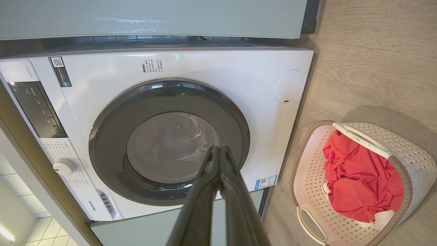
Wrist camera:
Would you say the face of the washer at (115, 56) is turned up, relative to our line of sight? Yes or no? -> no
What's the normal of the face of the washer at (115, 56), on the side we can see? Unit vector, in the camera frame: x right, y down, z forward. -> [0.25, 0.47, -0.85]
